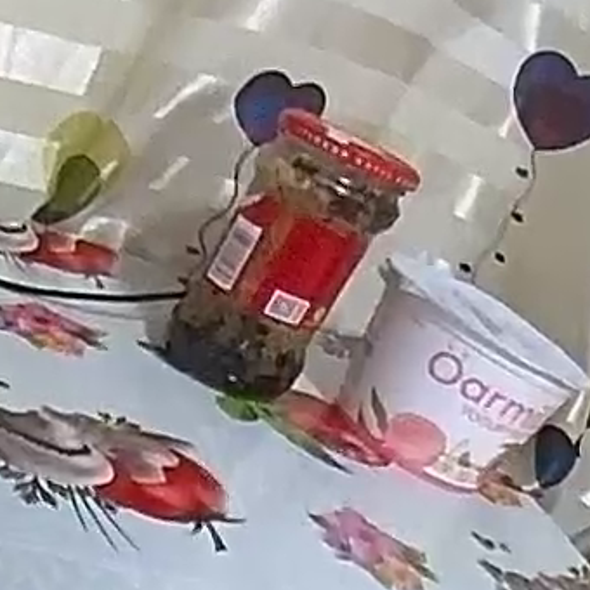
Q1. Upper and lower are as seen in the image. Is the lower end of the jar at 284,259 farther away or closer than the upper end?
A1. farther away

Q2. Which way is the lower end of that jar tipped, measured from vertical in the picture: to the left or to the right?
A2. left

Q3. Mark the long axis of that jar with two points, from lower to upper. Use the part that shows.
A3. 214,386 and 356,135

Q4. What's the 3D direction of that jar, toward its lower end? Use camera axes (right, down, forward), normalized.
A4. [-0.46, 0.86, 0.23]

